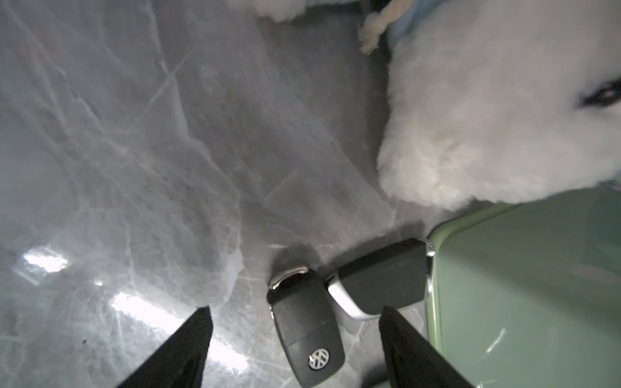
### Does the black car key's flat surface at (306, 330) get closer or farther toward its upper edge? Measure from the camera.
closer

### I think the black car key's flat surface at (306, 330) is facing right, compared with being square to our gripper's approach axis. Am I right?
yes

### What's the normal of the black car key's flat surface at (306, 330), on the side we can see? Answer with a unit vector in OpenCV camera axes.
[0.29, 0.10, -0.95]

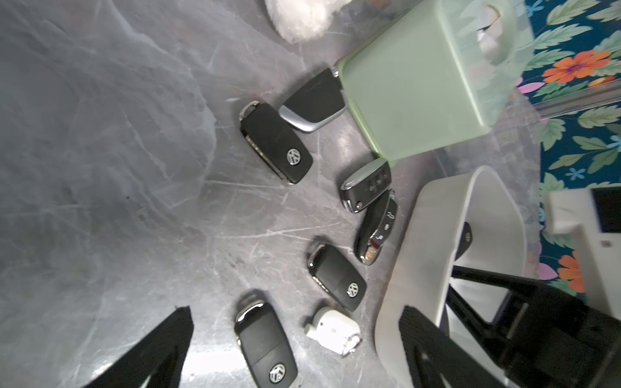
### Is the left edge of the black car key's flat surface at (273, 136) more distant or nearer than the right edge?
nearer

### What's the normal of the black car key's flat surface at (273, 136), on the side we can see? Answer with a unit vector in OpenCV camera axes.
[0.46, -0.09, -0.88]

